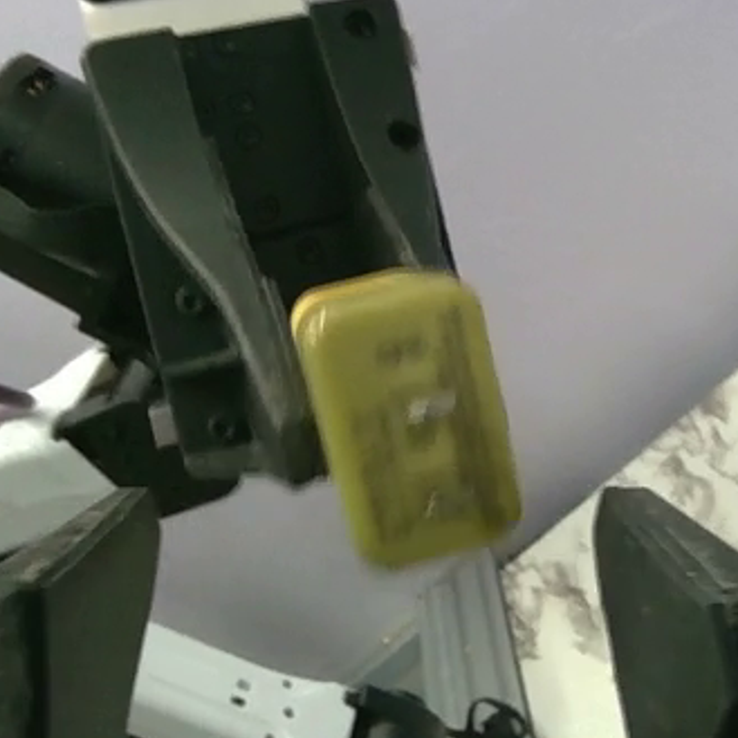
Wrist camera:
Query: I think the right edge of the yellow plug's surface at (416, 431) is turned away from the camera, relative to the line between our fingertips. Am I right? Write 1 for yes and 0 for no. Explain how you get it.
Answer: Normal (right, down, forward): x=0.14, y=0.05, z=-0.99
Line between the fingertips: x=1.00, y=-0.01, z=-0.05
Result: 1
